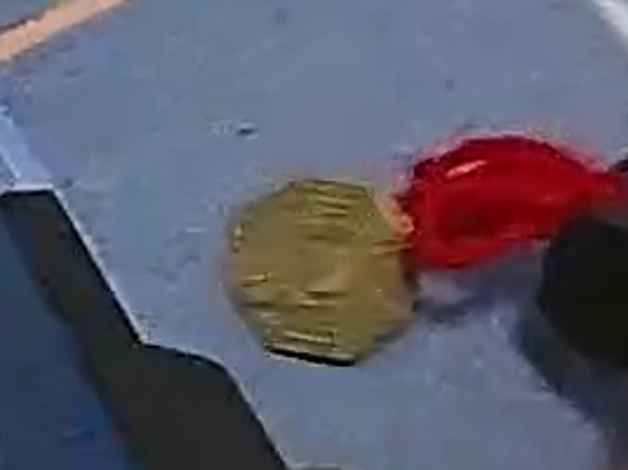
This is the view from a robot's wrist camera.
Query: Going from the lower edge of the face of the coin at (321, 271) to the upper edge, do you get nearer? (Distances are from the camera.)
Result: no
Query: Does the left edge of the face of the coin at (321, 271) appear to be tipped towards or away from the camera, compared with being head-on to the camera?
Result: towards the camera
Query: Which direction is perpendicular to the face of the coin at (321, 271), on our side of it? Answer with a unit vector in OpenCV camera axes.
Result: x=0.30, y=-0.47, z=-0.83
